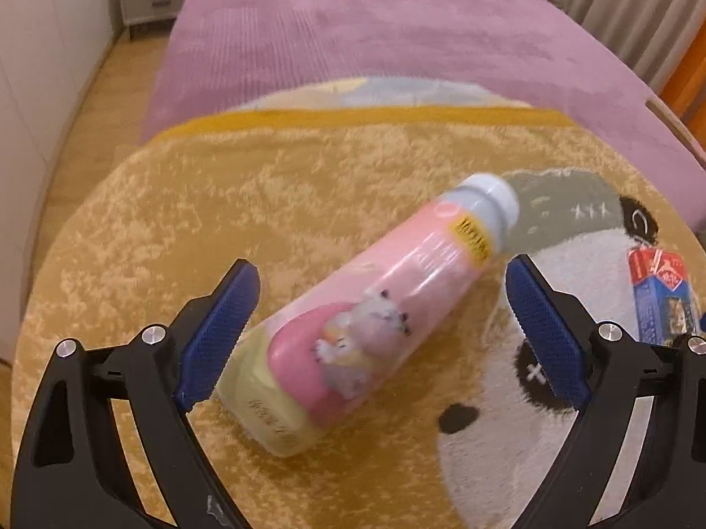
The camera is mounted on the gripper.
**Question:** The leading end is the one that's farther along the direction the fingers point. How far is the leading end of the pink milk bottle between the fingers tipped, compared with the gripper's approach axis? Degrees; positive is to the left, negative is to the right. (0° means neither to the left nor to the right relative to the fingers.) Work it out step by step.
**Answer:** Ends: right (510, 186); left (237, 420)
Axis, left to right (right, down, forward): [0.73, -0.55, 0.41]
Fingers: [0.07, -0.51, 0.85]
Result: -45

